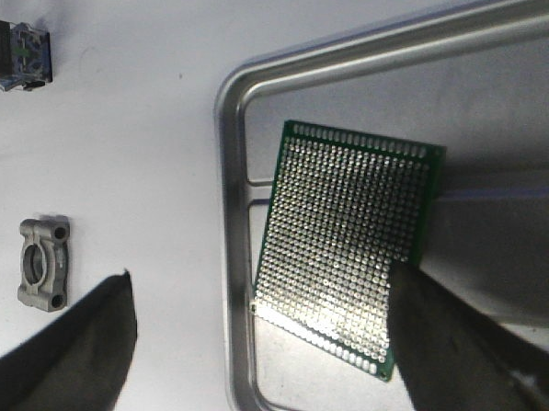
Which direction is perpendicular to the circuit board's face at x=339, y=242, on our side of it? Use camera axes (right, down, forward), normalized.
(-0.60, 0.05, -0.80)
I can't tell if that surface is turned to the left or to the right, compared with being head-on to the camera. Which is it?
Left.
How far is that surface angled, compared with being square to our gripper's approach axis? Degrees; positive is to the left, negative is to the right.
41
